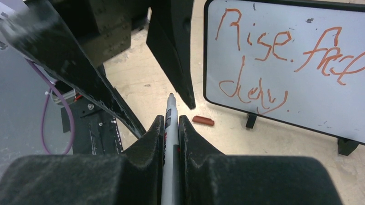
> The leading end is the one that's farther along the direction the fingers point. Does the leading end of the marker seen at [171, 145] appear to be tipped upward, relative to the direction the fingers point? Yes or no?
No
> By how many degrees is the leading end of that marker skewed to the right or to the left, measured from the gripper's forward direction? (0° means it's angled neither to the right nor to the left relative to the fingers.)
0 degrees
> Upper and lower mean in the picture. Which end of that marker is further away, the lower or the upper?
Upper
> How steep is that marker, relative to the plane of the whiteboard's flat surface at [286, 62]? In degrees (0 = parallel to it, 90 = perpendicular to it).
51 degrees
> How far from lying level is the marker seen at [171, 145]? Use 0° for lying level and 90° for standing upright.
43 degrees
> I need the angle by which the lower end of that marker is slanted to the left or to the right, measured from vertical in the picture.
1 degree left
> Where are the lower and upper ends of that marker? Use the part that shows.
[170, 204] and [172, 93]
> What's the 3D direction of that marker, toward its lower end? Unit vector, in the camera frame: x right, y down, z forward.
[0.04, 0.42, -0.91]
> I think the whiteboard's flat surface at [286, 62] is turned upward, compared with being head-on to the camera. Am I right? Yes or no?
No
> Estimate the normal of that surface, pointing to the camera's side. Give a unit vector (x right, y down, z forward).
[-0.37, 0.77, -0.52]
